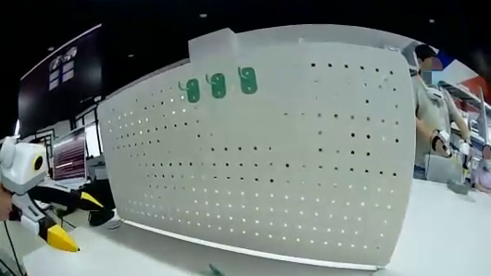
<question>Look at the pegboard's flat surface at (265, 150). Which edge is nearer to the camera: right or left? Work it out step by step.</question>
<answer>Normal (right, down, forward): x=-0.33, y=0.08, z=-0.94
Result: Right</answer>
